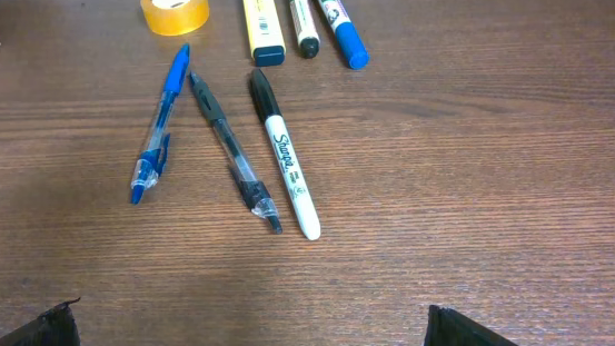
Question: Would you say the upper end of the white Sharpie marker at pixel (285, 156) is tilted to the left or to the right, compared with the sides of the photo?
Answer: To the left.

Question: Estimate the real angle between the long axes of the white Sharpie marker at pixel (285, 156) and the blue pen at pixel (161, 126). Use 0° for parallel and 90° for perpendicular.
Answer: 19 degrees.

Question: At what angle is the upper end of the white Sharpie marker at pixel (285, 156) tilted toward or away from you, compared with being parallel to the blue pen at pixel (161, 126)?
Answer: Toward me by 2 degrees.

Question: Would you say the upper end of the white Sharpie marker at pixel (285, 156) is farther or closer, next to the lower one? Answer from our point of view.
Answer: Farther.

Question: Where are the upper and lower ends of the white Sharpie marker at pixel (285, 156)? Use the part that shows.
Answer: (254, 70) and (316, 239)

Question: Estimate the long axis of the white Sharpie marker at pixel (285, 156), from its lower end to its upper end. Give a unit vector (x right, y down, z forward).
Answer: (-0.32, -0.81, 0.50)

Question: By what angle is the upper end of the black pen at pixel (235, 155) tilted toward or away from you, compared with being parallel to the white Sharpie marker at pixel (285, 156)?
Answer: 0 degrees.

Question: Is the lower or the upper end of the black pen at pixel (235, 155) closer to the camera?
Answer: The lower end.

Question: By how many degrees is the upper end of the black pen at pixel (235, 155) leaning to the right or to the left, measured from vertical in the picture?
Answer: To the left by 27 degrees.

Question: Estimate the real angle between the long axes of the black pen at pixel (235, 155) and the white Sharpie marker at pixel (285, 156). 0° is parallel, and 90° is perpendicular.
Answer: 10 degrees.

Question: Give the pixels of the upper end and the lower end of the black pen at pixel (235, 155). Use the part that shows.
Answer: (192, 71) and (276, 235)

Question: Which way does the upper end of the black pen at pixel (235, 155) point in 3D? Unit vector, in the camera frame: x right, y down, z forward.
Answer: (-0.47, -0.75, 0.47)

